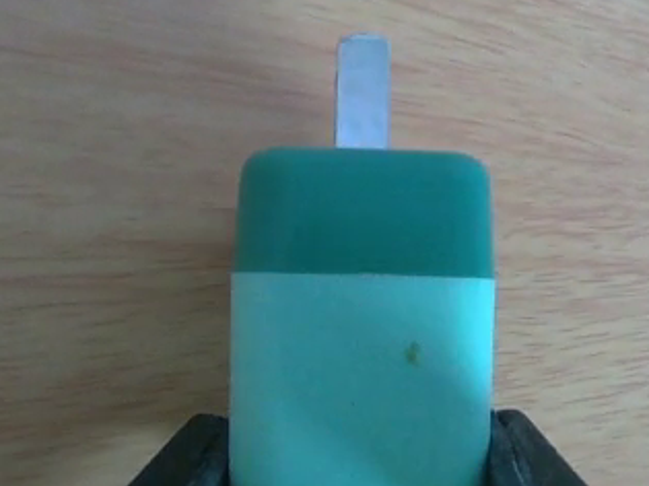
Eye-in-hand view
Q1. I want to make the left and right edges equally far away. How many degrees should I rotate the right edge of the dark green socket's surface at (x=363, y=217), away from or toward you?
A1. turn it 6 degrees toward me

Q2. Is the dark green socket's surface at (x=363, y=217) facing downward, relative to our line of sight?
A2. no

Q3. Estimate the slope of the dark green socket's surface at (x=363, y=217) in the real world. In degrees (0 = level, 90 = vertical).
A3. 31 degrees

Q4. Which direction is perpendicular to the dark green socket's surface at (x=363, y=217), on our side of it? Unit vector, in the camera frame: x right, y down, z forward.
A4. [0.06, -0.20, -0.98]

